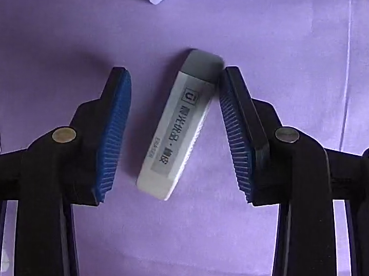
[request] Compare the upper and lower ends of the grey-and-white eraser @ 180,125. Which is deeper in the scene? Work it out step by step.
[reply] Ends: upper 204,51; lower 153,197
Axis, lower to upper (right, down, forward): [0.31, -0.91, -0.26]
Result: The lower end.
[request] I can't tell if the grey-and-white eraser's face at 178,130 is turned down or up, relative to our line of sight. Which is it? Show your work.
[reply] Normal (right, down, forward): [-0.18, 0.23, -0.96]
Result: Down.
